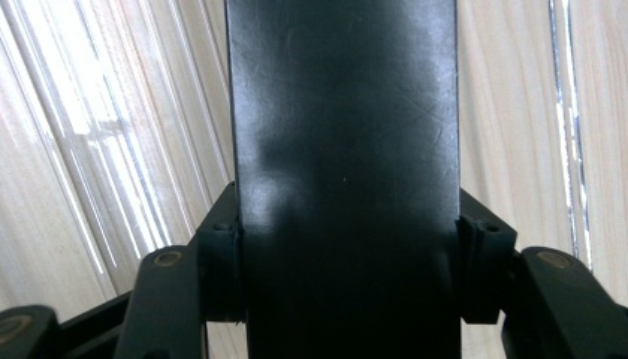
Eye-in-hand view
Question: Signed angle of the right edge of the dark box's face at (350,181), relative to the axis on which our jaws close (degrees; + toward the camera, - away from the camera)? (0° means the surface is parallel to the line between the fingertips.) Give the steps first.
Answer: Normal (right, down, forward): [0.02, 0.08, -1.00]
Line between the fingertips: [1.00, 0.01, 0.02]
Result: 0

